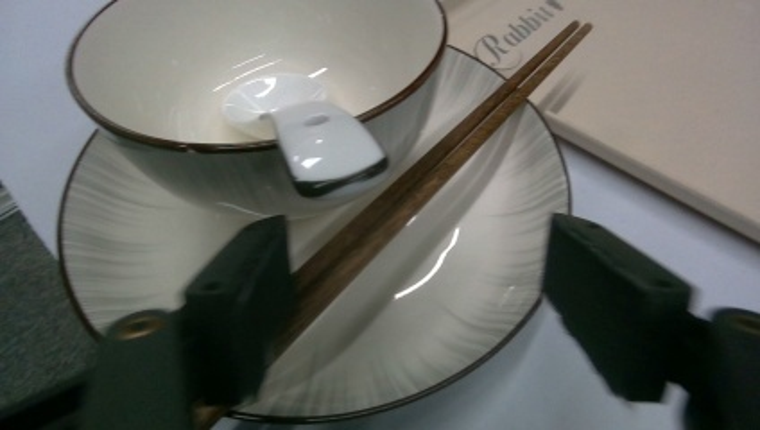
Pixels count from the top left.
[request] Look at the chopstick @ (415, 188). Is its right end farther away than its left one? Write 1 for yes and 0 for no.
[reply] 1
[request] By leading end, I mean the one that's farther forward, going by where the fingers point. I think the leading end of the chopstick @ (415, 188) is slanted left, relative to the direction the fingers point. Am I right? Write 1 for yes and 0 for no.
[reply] 0
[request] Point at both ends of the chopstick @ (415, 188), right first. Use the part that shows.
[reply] (585, 21) and (264, 336)
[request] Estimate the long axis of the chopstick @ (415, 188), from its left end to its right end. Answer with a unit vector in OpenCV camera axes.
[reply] x=0.64, y=-0.62, z=0.46
